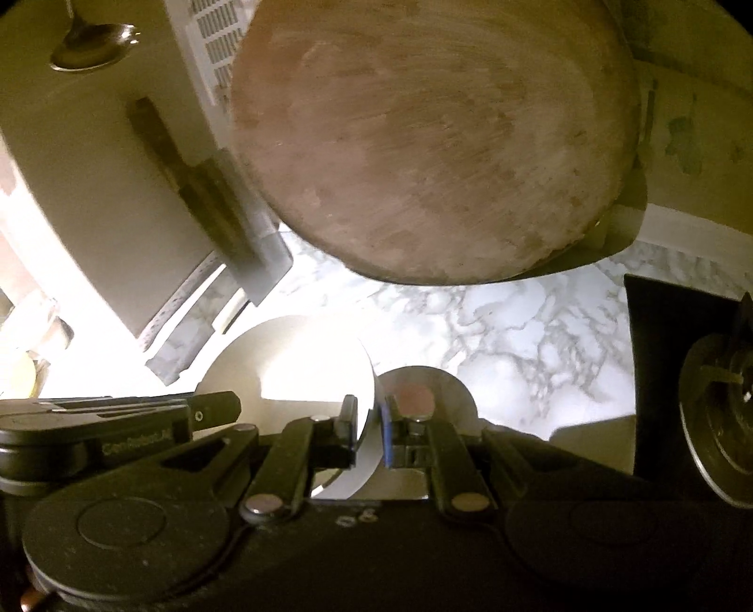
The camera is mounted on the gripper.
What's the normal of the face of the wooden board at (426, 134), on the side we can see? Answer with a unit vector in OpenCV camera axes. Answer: [-0.12, 0.75, -0.66]
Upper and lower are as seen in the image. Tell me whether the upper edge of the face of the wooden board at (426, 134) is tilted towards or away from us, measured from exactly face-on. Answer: Towards
